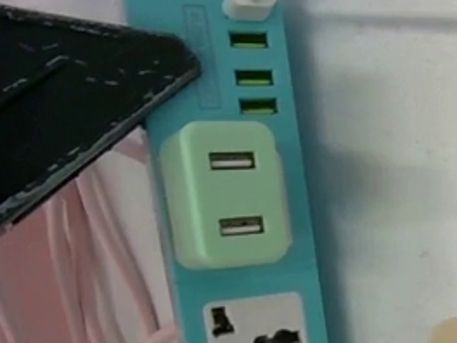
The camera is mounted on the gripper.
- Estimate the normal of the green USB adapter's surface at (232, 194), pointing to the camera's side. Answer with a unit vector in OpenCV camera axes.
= x=0.19, y=-0.13, z=-0.97
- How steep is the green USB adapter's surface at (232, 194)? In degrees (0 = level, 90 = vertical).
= 67°.
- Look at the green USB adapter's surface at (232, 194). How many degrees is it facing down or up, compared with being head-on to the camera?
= 6° up.
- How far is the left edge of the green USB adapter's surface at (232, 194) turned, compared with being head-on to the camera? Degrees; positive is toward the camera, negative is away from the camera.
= 11
